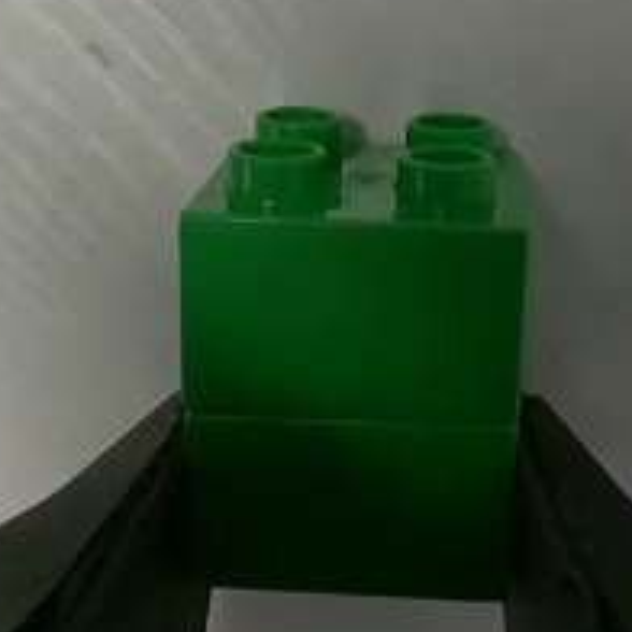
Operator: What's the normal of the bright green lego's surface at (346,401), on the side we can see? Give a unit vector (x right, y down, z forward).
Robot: x=-0.14, y=0.32, z=-0.94
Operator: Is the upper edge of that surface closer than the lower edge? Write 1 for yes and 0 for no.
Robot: 1
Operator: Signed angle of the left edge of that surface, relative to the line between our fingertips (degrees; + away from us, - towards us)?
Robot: 4
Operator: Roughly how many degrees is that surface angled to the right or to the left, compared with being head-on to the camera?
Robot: 7 degrees to the left
